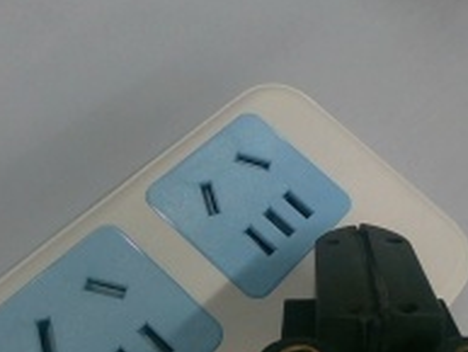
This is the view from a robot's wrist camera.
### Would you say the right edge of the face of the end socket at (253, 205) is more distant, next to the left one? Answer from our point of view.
Yes.

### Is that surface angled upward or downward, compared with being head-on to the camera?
Up.

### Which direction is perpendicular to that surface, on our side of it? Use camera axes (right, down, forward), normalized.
x=0.10, y=-0.49, z=-0.86

